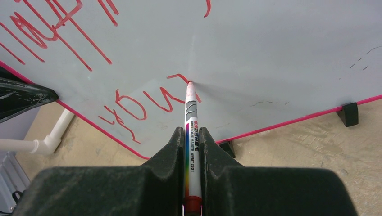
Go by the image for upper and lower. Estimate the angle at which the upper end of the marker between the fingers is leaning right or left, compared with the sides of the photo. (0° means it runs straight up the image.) left by 1°
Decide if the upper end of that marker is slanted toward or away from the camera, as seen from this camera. away from the camera
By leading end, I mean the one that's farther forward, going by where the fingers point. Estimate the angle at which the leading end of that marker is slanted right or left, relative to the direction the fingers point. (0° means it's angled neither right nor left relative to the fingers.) left by 1°
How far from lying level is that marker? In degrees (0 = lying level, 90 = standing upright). 34°
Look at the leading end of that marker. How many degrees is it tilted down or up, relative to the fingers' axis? down by 15°
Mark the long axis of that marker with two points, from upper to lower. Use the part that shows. 190,82 and 193,215
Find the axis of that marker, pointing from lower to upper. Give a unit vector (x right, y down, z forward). [-0.01, -0.51, 0.86]
